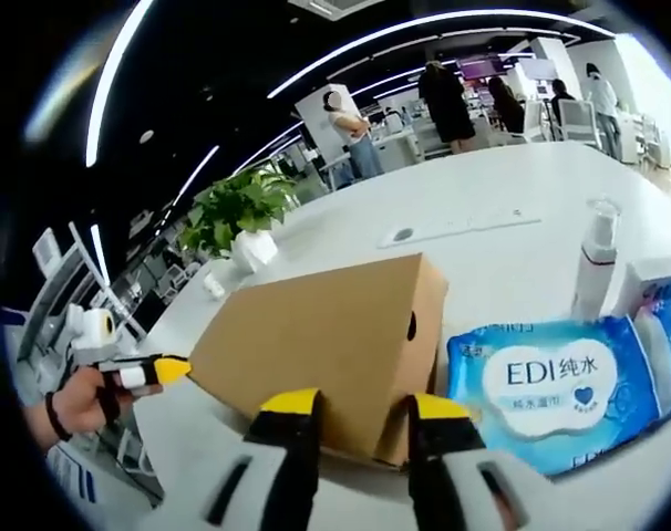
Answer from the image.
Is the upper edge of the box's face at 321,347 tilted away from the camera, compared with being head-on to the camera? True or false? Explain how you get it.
Normal (right, down, forward): x=-0.50, y=-0.71, z=-0.49
Result: True
